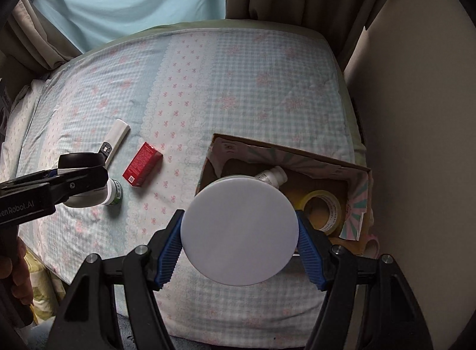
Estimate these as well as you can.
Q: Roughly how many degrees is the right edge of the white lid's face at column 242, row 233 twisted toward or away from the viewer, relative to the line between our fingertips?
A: Away by 1°
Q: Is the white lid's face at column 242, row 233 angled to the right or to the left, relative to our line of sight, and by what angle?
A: Right by 2°
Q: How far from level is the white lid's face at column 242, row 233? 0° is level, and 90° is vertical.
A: 12°
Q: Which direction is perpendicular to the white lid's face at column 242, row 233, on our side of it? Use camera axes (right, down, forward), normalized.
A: x=0.02, y=0.01, z=-1.00
